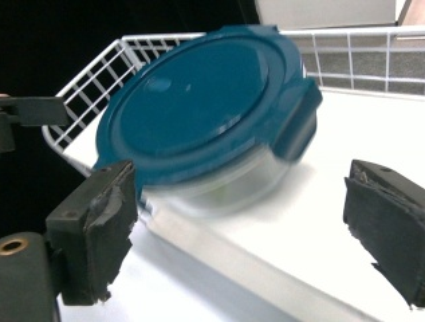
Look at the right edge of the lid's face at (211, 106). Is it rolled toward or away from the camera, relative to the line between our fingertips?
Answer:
Toward.
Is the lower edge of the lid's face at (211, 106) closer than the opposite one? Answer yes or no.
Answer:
Yes.
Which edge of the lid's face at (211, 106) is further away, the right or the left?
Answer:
Left.
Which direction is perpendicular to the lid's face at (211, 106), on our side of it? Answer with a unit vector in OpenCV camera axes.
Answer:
[-0.38, -0.59, -0.71]
